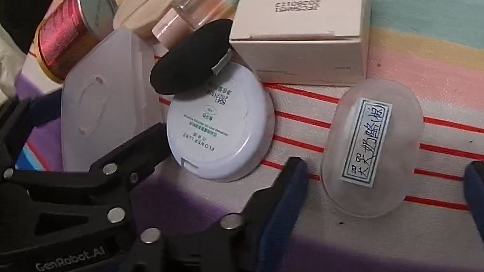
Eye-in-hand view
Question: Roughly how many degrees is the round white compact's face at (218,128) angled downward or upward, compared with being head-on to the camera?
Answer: 13° up.

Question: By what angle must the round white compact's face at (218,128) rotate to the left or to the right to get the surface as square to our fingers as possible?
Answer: Turn it 5° left.

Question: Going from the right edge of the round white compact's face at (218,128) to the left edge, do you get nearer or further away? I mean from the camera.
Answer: Further away.

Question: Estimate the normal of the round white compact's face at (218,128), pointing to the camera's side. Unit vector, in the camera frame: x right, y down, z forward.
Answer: [-0.38, -0.17, -0.91]

